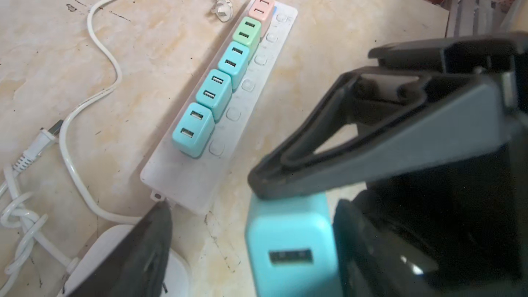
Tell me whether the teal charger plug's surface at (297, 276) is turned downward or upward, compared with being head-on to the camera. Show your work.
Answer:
Normal (right, down, forward): (-0.08, 0.41, -0.91)
Result: Down.
